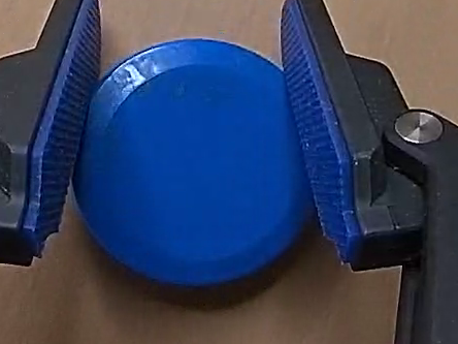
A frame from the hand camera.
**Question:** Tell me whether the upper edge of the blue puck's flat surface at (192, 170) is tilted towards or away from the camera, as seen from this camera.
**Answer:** Towards.

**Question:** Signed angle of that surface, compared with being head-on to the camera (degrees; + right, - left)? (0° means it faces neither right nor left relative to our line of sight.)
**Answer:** 8

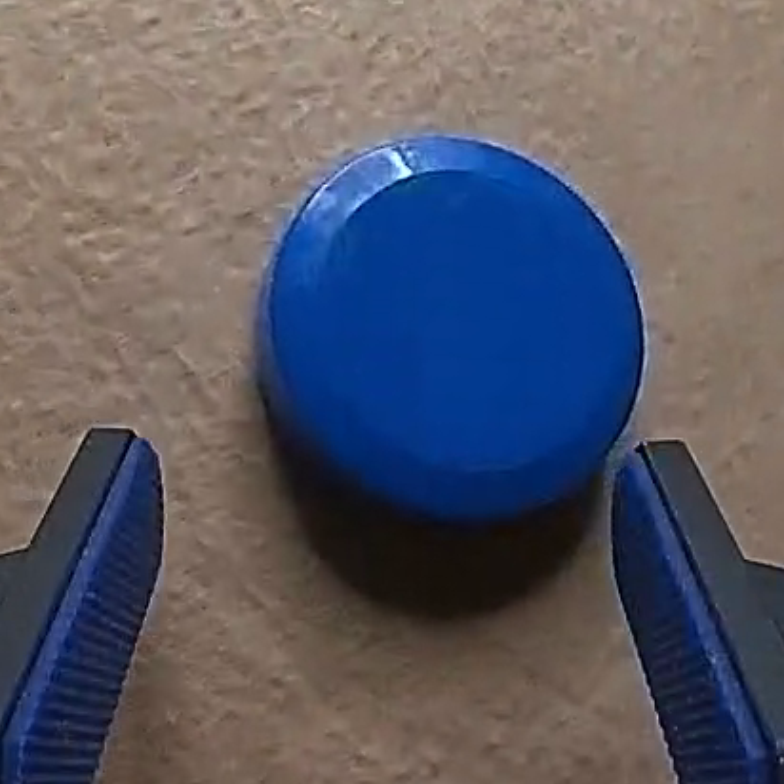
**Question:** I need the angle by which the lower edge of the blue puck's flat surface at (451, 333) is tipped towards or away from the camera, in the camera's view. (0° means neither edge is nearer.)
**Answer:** Towards by 13°.

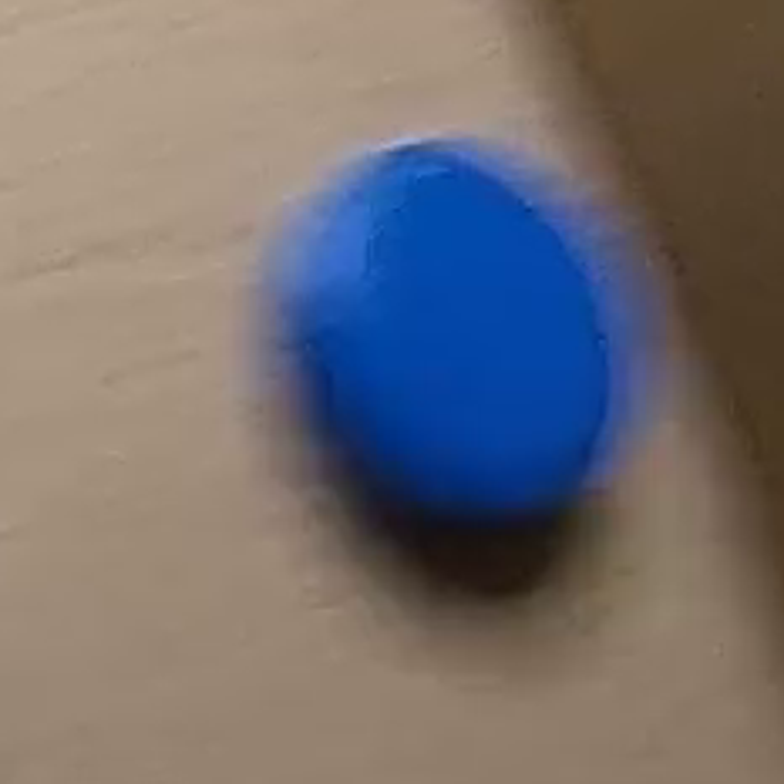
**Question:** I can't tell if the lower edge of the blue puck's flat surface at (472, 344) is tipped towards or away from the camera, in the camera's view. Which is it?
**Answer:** Towards.

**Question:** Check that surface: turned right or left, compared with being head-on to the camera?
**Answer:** Right.

